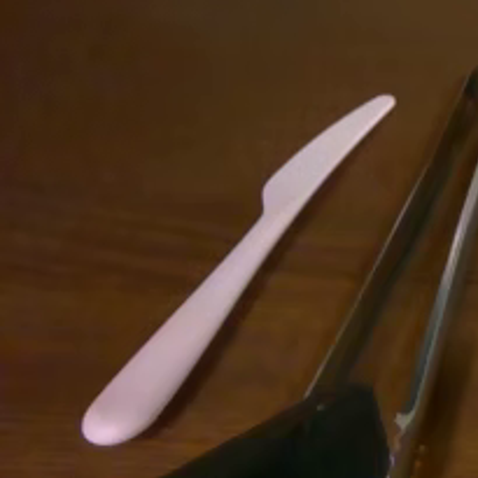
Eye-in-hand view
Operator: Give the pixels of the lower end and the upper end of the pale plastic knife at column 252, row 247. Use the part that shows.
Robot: column 99, row 445 and column 375, row 86
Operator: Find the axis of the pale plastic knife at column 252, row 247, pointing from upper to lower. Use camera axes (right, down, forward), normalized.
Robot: [-0.48, 0.73, -0.49]
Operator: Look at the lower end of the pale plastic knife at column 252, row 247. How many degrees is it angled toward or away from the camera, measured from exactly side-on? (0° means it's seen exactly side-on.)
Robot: 31 degrees toward the camera
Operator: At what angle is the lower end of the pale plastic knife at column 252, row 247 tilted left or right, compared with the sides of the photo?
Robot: 38 degrees left
